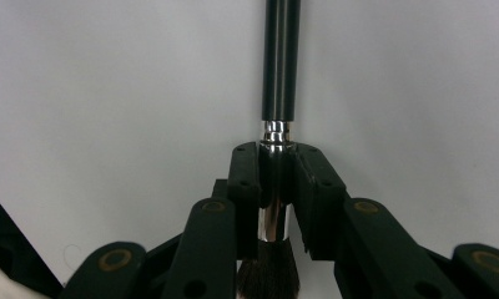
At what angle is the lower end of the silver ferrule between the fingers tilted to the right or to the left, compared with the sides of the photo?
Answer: Left by 1°
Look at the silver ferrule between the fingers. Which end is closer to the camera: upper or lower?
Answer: Upper
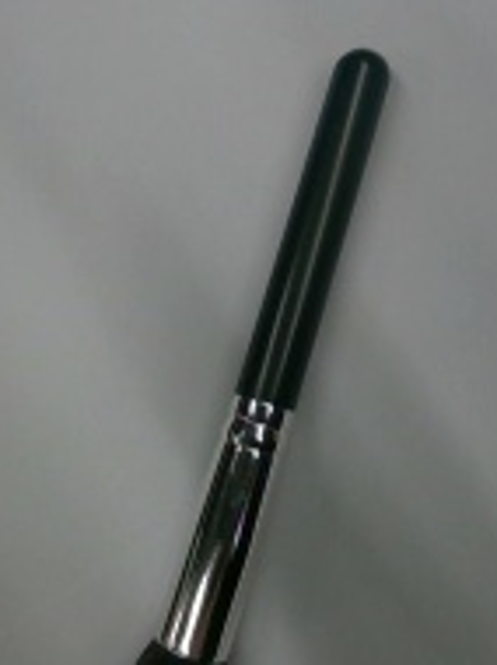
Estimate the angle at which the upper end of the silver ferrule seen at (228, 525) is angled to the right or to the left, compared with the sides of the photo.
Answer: Right by 15°
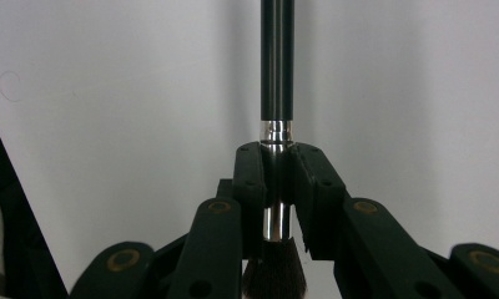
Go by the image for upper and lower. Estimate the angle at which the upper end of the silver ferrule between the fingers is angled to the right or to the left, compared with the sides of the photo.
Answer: Left by 2°
